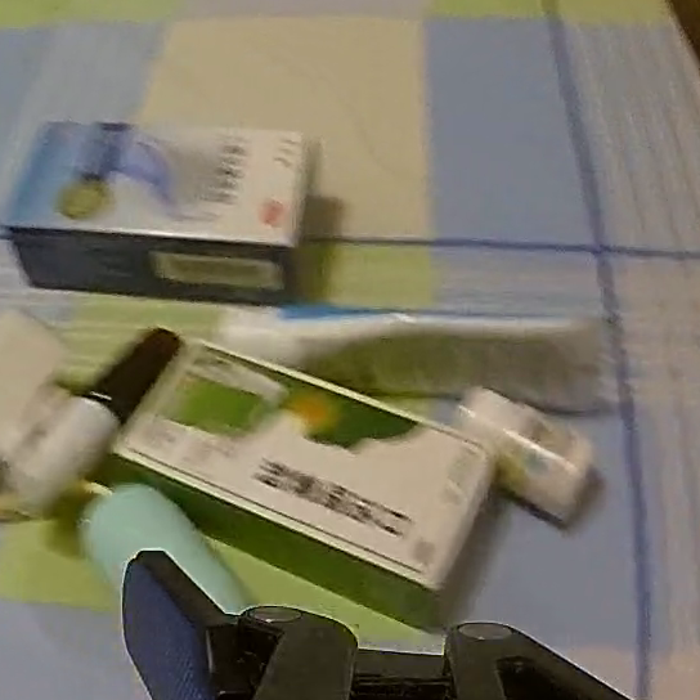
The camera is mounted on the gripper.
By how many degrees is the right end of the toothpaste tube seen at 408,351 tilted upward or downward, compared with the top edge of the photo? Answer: down by 6°
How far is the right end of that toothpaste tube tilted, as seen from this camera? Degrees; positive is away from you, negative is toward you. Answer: -3
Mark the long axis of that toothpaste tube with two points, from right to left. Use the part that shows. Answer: 603,371 and 210,332
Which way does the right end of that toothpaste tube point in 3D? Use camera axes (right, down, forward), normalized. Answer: x=0.99, y=0.10, z=-0.10
